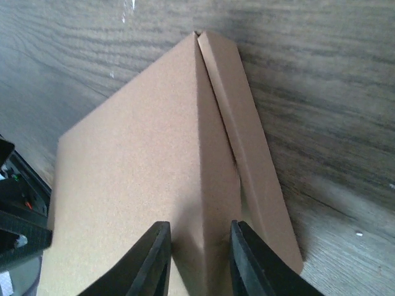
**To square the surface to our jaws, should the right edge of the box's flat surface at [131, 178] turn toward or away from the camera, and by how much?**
Turn it away from the camera by 44 deg

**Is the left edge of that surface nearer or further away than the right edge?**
Further away

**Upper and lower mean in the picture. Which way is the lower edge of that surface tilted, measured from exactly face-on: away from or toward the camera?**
Toward the camera

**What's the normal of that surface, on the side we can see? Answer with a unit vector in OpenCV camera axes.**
x=-0.70, y=-0.21, z=-0.68

